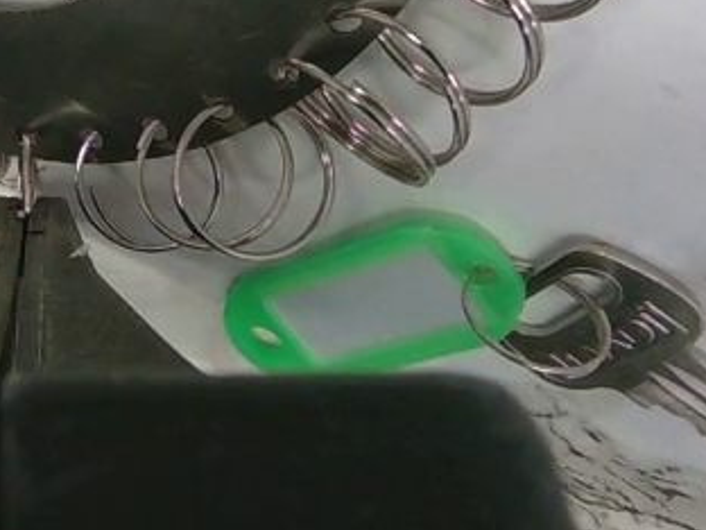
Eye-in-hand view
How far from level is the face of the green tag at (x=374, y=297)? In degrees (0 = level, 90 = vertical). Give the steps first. Normal (right, down, forward): (-0.26, 0.62, -0.74)
Up: (-0.20, 0.64, -0.74)
Result: 4 degrees
